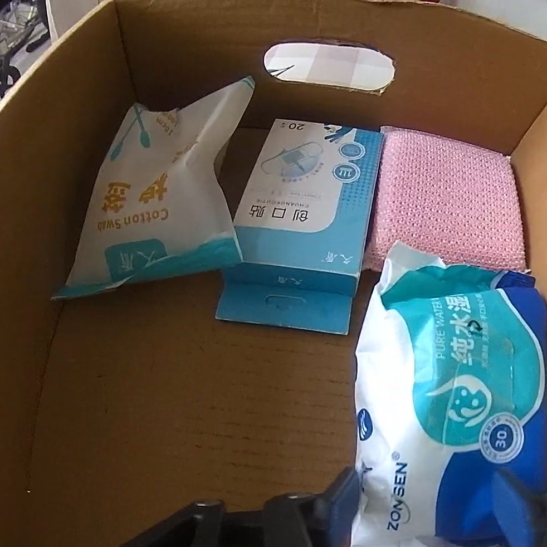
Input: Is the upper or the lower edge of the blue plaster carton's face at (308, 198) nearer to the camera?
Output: lower
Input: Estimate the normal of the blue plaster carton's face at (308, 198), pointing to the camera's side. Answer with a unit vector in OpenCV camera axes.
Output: [-0.07, -0.50, -0.86]
